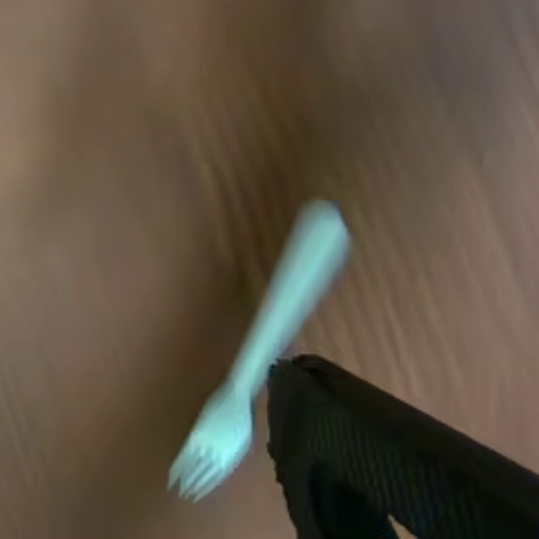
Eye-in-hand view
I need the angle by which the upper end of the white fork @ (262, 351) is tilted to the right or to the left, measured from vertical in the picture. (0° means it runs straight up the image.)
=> Right by 26 degrees
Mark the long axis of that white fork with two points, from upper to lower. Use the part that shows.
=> (334, 205) and (188, 500)
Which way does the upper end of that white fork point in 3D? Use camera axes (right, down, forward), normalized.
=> (0.43, -0.90, 0.11)
